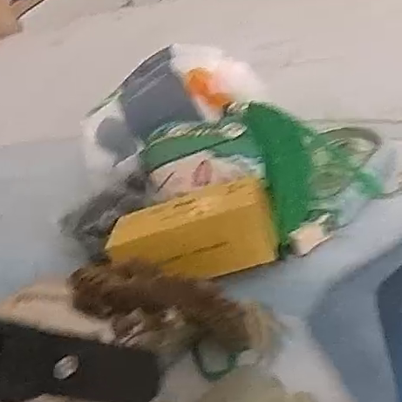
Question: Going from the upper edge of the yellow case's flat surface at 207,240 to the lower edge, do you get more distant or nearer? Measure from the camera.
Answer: more distant

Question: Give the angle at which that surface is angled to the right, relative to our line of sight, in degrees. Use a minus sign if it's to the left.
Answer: -6

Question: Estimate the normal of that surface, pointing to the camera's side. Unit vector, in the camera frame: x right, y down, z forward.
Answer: [-0.11, 0.40, -0.91]

